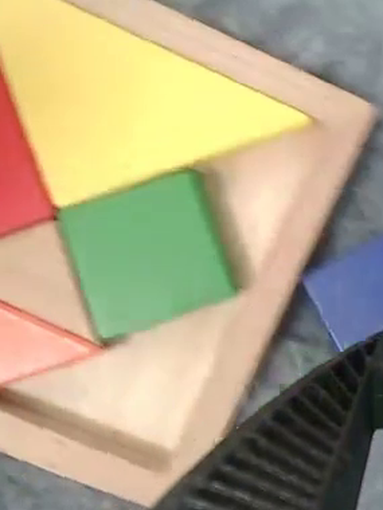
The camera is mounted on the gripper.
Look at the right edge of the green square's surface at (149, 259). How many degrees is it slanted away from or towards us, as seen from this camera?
Towards by 21 degrees.

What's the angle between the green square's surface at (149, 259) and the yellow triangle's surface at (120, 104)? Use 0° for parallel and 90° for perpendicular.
1 degree.

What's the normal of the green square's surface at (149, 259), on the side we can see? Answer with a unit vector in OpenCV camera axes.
x=-0.30, y=-0.02, z=-0.95

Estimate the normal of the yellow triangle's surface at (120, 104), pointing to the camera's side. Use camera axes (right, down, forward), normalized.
x=-0.28, y=0.00, z=-0.96

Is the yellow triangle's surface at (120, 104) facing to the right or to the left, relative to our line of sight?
Left.

